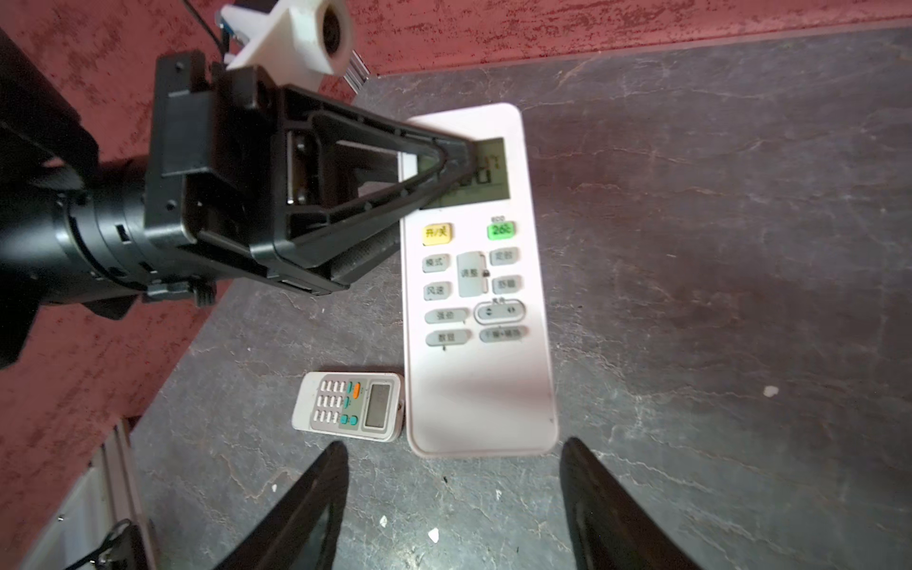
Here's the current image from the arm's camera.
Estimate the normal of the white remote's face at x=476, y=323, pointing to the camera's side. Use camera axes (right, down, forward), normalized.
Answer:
x=-0.14, y=-0.19, z=-0.97
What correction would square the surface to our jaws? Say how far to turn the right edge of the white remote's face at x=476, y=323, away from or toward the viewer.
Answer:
Turn it 9° away from the viewer.
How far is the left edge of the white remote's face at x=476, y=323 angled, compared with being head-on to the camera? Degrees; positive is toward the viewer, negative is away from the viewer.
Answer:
-4
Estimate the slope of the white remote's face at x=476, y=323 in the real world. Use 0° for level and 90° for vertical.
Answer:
24°.
